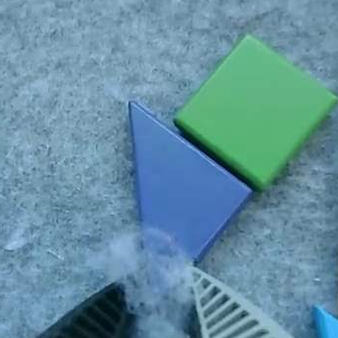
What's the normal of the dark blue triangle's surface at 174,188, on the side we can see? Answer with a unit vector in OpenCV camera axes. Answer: (-0.08, -0.23, -0.97)
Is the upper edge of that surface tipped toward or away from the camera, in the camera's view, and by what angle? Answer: Away by 11 degrees
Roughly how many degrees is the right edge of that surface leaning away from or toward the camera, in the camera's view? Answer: Toward by 4 degrees
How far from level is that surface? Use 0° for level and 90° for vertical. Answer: 1 degree
